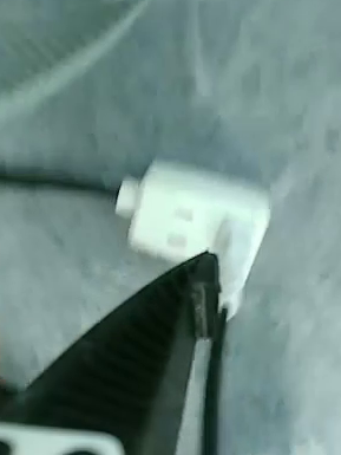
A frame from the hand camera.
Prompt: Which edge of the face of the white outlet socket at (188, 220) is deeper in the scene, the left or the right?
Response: Left

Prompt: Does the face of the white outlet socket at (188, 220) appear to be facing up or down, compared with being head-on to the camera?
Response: Down

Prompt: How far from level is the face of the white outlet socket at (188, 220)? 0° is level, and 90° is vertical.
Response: 6 degrees

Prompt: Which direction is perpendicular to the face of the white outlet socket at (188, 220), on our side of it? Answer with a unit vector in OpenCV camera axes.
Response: (-0.22, 0.47, -0.86)

